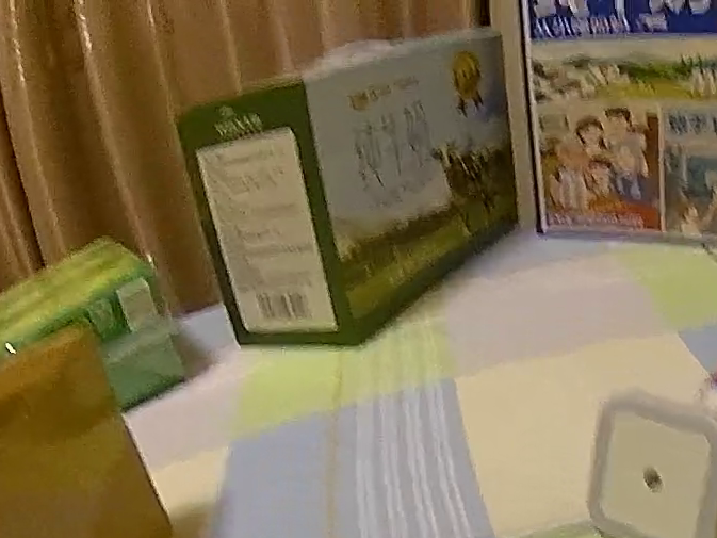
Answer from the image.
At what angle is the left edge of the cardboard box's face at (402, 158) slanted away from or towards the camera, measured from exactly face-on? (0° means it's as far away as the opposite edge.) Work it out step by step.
Normal (right, down, forward): x=0.80, y=-0.01, z=-0.60
Result: Towards by 56°

